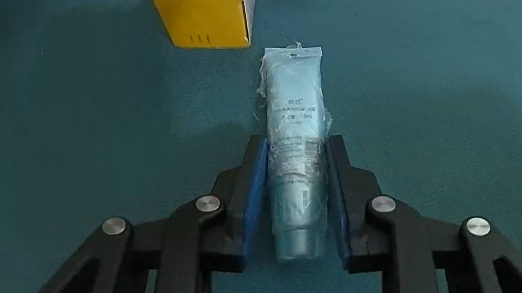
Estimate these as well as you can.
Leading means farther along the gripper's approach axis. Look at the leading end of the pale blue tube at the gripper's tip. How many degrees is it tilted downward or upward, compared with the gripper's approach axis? 40° up
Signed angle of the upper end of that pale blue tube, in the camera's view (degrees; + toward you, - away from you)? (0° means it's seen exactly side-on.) -21
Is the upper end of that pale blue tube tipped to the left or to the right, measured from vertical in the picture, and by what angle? 3° left
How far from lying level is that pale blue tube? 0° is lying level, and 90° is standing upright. 2°
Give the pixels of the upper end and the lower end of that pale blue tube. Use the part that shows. (290, 43) and (301, 260)
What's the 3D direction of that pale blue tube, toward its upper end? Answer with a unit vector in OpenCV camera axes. [0.00, -0.94, 0.34]
